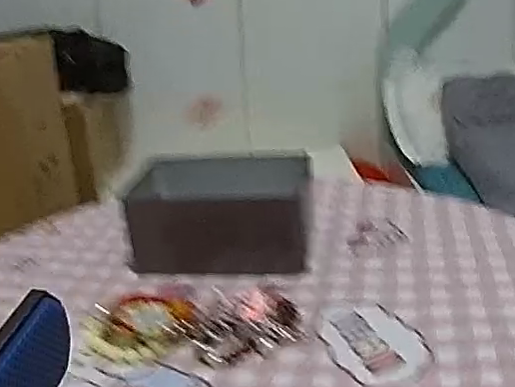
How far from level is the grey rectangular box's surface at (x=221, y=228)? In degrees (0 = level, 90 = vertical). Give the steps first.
Normal (right, down, forward): (-0.14, 0.38, -0.91)
Up: (-0.09, -0.92, -0.38)
Result: 89 deg
